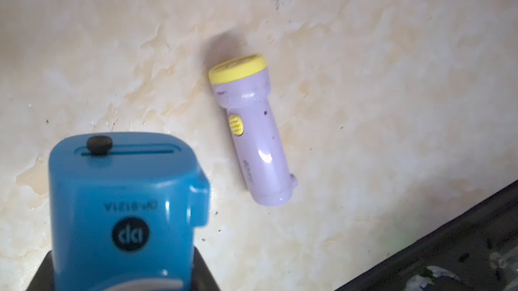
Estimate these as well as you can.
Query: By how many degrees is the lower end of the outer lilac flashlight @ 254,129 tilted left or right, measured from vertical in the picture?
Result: 15° right.
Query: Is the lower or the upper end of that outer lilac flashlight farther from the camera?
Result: Lower.
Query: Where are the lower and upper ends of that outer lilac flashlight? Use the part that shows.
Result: 274,206 and 235,59
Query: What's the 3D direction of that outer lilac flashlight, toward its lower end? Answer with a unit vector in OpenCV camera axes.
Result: x=0.21, y=0.89, z=0.40
